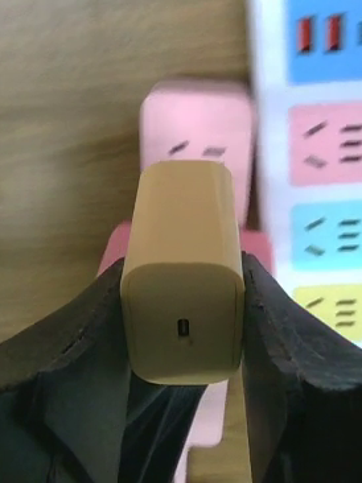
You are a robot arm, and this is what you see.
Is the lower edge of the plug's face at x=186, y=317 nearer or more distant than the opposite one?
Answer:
more distant
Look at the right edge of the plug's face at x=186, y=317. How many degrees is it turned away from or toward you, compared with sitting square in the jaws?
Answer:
1° away
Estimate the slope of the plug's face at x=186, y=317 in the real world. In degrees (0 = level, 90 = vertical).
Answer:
4°
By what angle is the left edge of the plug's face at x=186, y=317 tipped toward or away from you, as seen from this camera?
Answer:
1° away
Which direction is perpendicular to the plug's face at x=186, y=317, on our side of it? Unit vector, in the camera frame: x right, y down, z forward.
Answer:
[-0.02, 0.55, -0.84]
